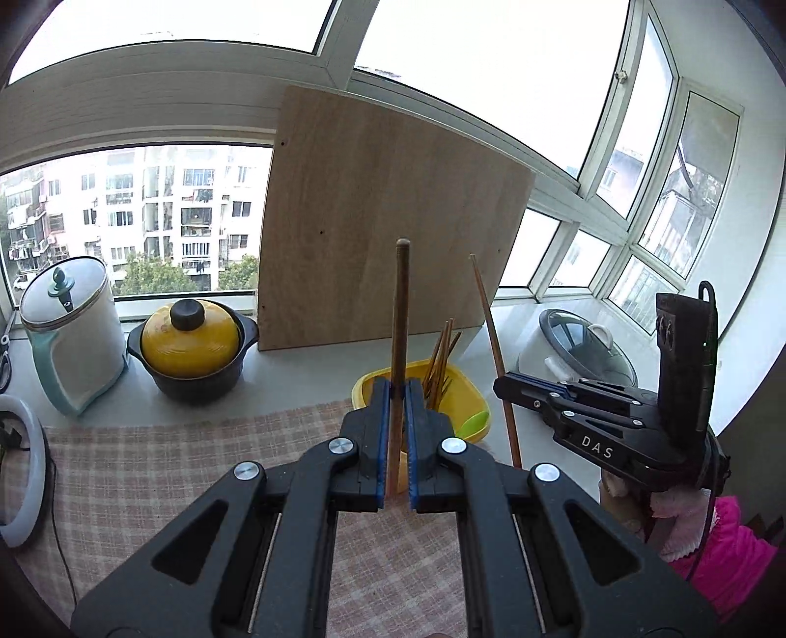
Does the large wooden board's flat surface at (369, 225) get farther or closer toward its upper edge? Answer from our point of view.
Closer.
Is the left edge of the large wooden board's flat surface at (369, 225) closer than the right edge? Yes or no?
Yes.
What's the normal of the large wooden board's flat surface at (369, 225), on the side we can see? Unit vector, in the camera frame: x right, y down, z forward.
x=0.50, y=0.51, z=-0.70
